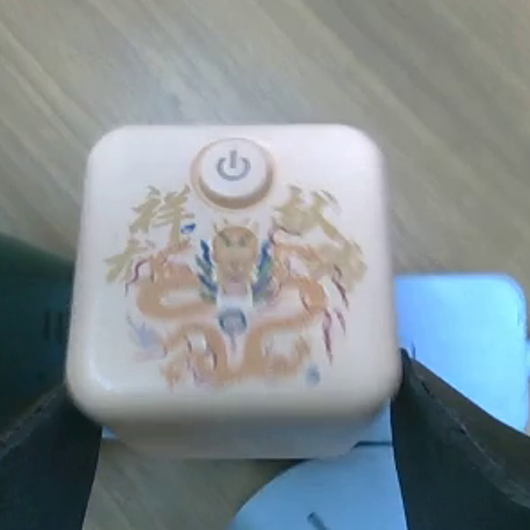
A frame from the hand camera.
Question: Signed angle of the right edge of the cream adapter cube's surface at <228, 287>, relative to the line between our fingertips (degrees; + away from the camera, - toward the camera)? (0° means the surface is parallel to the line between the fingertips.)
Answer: -1

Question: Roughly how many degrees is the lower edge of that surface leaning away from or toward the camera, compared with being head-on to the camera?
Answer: 18° toward

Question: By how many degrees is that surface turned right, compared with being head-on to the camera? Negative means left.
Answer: -5

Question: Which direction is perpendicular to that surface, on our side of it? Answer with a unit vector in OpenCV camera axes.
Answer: (-0.03, -0.34, -0.94)

